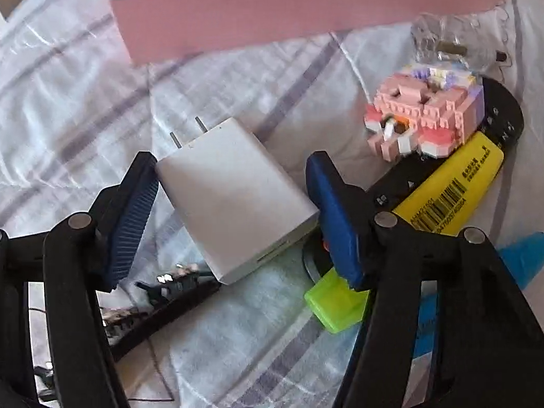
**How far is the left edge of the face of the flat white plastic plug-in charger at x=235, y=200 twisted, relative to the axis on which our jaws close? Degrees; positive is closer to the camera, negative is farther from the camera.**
-12

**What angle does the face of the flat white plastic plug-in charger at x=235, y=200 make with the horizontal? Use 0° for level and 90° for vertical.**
9°

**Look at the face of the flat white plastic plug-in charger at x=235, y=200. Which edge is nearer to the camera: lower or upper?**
Lower

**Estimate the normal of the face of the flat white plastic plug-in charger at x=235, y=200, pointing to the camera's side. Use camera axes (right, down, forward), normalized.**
[-0.07, -0.31, -0.95]

